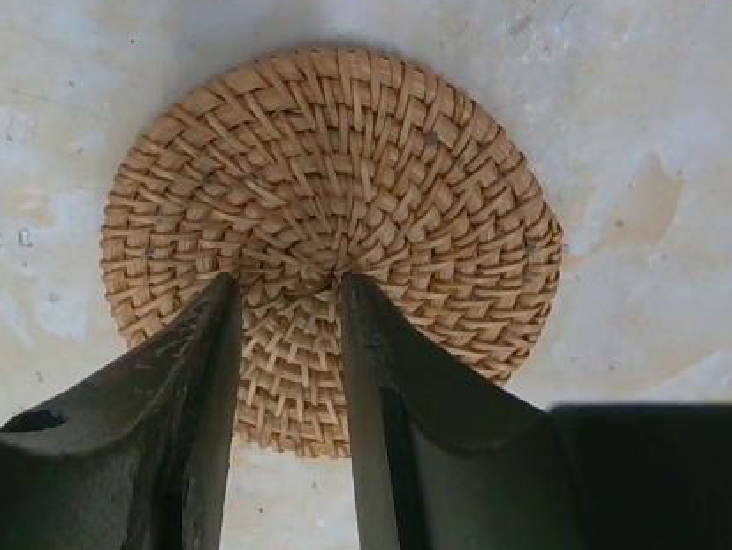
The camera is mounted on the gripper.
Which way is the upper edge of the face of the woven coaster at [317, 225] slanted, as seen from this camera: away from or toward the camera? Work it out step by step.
Normal (right, down, forward): (0.05, 0.44, -0.90)
Result: toward the camera
